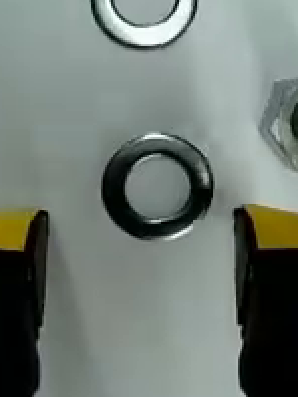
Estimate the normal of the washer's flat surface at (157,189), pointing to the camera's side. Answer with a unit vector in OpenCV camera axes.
(0.02, 0.19, -0.98)

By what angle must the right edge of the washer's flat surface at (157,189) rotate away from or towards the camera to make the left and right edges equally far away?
turn it 2° towards the camera

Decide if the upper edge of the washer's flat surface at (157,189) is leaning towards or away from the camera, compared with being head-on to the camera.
towards

